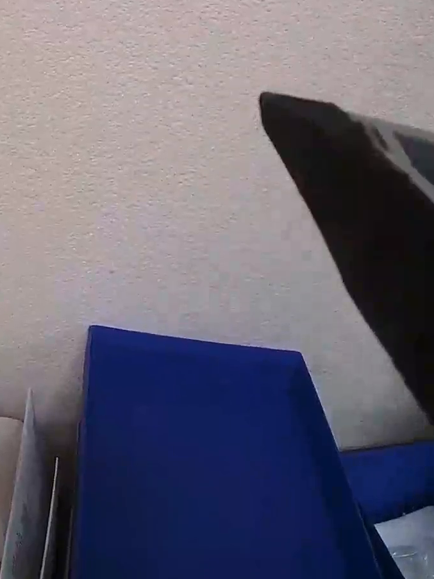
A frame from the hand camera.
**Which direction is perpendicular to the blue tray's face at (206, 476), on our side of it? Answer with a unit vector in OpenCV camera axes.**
x=0.24, y=-0.78, z=-0.58

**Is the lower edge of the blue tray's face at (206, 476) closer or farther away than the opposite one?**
Closer

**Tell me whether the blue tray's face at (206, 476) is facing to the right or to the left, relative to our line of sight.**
Right

